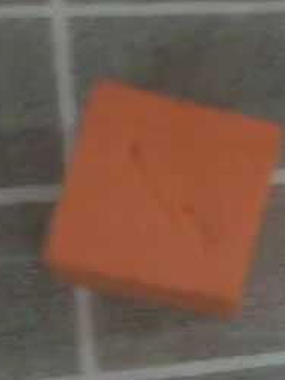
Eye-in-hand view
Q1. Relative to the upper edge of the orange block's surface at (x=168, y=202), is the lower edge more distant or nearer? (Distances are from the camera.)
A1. Nearer

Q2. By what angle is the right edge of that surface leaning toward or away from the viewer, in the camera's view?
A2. 0 degrees

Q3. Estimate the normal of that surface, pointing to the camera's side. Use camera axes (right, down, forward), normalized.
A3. x=-0.02, y=-0.22, z=-0.97

